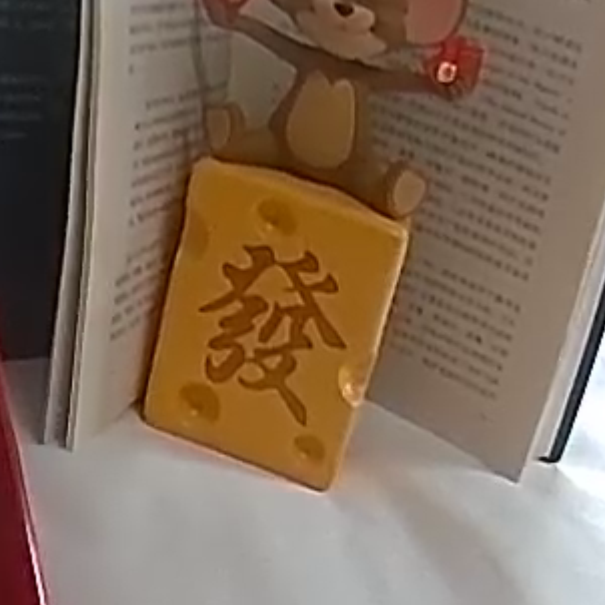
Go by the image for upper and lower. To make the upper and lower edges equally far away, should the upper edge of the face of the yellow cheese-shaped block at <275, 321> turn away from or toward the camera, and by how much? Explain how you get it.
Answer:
Normal (right, down, forward): (-0.13, 0.19, -0.97)
Result: Turn it 12° away from the camera.
